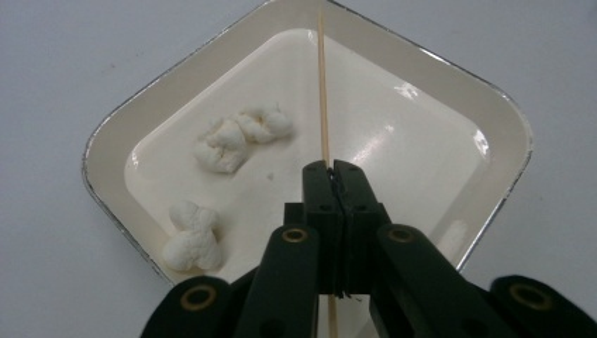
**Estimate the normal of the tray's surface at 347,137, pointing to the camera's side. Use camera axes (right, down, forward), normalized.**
(-0.03, -0.44, -0.90)

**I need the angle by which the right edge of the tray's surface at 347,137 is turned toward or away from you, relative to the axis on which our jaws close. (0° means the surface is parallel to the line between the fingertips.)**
2 degrees toward me.

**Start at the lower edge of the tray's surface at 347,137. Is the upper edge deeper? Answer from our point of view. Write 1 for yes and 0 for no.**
1

